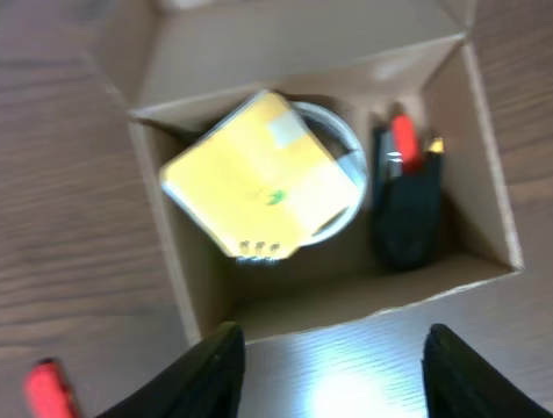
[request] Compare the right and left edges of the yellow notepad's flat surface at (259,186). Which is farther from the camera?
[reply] the left edge
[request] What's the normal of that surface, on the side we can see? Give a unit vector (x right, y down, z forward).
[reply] x=-0.13, y=-0.02, z=-0.99
